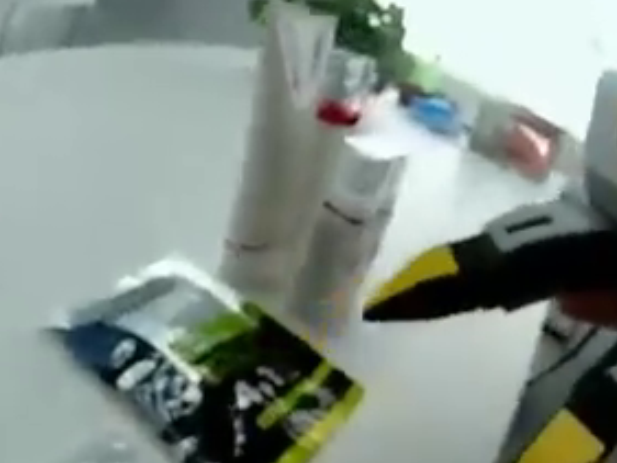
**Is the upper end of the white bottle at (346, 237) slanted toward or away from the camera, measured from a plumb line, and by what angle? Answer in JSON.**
{"direction": "away", "degrees": 3}

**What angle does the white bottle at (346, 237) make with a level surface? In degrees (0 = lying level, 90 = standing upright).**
86°

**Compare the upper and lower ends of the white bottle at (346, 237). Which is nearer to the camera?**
the upper end

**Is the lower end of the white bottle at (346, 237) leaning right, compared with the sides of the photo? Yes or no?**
no

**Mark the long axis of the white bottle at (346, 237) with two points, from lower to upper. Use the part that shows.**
(308, 335) and (379, 139)

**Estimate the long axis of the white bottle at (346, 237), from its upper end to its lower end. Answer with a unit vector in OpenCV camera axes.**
x=-0.30, y=0.88, z=0.38

